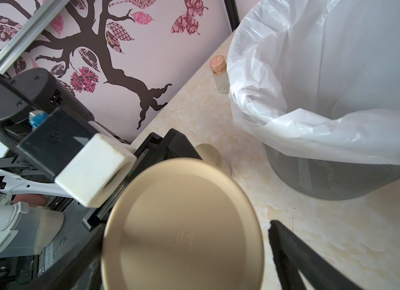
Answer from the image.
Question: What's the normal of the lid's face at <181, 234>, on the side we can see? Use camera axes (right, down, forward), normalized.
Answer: [0.05, -0.33, -0.94]

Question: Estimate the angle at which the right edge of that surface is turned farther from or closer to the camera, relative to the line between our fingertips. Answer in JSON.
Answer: {"direction": "closer", "degrees": 1}

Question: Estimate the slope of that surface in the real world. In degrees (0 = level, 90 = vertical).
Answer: 28°.

